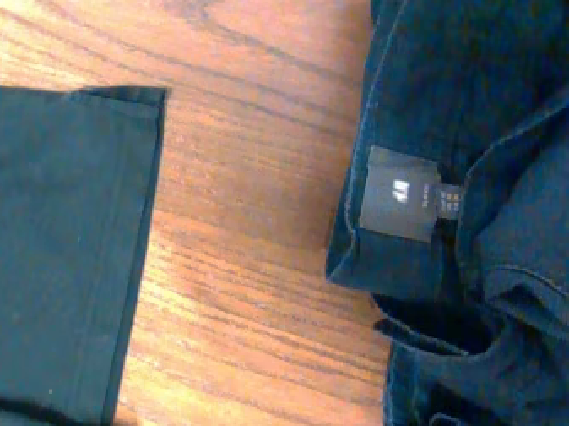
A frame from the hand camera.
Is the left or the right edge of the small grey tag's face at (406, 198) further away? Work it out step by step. Normal (right, down, forward): [0.24, -0.37, -0.90]
Result: Right
